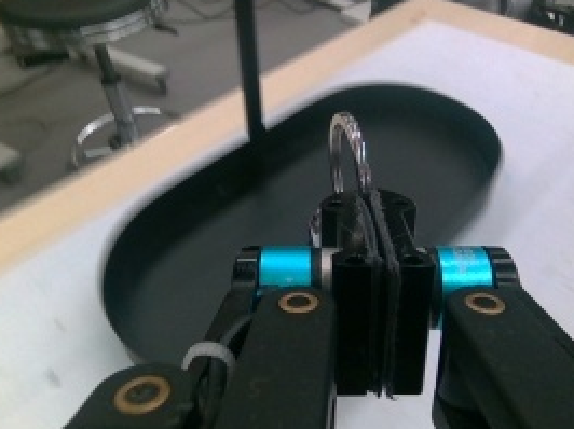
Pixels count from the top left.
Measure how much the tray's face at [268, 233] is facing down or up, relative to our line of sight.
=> Up by 42°.
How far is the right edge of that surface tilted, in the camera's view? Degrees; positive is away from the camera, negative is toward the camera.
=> -5
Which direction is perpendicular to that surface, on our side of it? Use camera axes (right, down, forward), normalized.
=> [-0.04, -0.70, -0.71]
